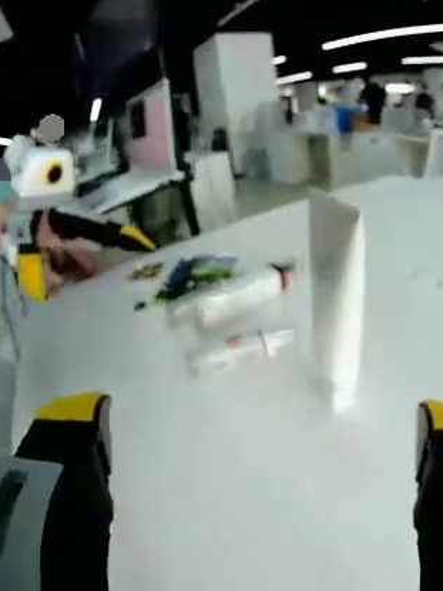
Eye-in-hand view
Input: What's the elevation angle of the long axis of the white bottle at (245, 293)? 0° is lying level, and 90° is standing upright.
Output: 1 degree
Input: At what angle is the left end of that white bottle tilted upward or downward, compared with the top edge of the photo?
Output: 24 degrees down
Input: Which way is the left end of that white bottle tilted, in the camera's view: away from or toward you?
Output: toward
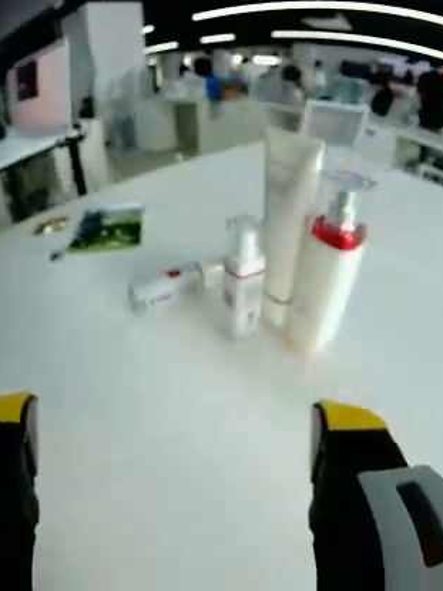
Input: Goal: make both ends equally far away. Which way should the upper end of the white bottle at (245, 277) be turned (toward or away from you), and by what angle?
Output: turn it 34 degrees away from me
